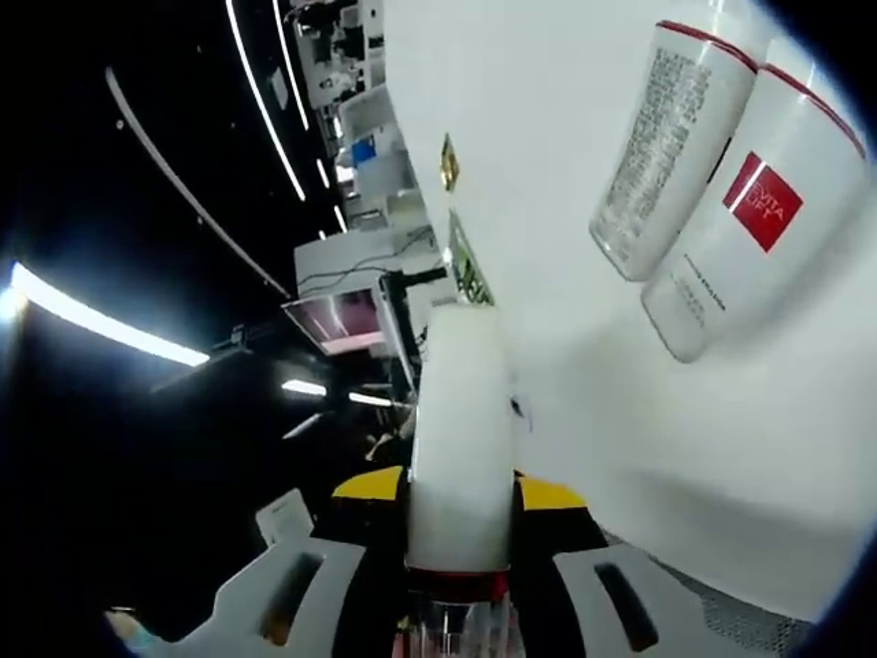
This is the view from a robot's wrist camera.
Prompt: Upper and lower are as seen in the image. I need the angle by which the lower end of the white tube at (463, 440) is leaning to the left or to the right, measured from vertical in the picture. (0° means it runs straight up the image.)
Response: Left by 2°.

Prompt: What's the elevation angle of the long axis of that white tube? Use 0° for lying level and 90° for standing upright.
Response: 20°.

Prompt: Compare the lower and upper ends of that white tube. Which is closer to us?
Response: Lower.

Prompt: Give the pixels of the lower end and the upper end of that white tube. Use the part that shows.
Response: (456, 573) and (468, 306)

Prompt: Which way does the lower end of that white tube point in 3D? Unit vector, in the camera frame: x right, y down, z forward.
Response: (-0.09, 0.75, -0.66)

